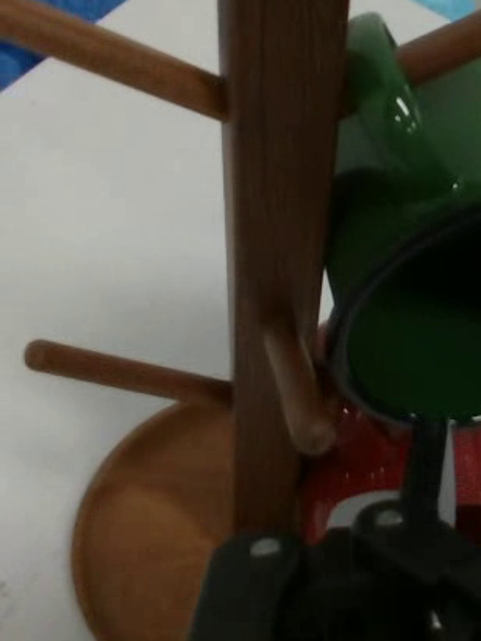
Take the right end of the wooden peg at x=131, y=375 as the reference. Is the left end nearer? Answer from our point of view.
Yes.

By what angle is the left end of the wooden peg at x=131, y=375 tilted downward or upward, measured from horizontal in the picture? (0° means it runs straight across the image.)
Upward by 12°.

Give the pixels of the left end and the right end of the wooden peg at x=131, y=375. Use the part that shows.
x=24, y=352 and x=231, y=397

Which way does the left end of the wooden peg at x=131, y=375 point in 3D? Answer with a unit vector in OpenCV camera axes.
(-0.87, -0.25, -0.42)

